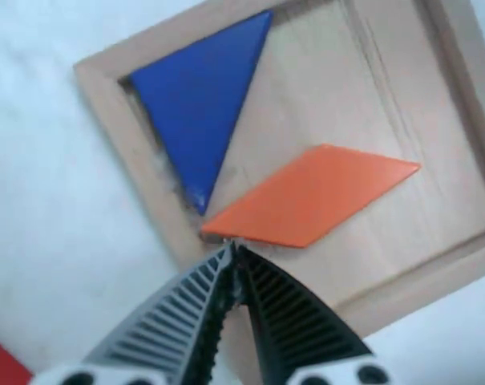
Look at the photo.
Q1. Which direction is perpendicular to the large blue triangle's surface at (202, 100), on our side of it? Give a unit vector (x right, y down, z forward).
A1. (0.00, 0.08, -1.00)

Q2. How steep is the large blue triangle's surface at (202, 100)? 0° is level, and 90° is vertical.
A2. 2°

